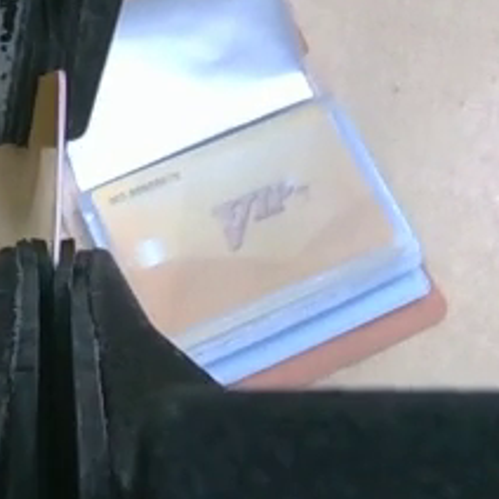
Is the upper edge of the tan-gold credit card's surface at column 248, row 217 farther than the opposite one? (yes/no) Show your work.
Normal (right, down, forward): [0.09, -0.30, -0.95]
Result: Yes.
